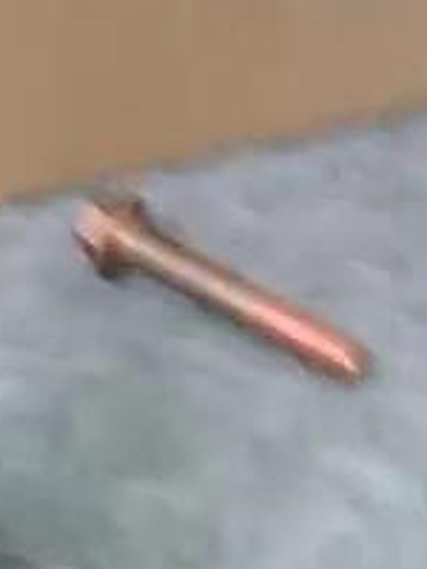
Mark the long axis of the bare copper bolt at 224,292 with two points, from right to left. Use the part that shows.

366,370 and 82,213

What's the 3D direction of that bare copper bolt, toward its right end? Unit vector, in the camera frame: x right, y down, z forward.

x=0.81, y=0.44, z=-0.39

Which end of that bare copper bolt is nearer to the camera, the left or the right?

The right end

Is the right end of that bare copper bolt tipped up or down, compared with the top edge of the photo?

Down

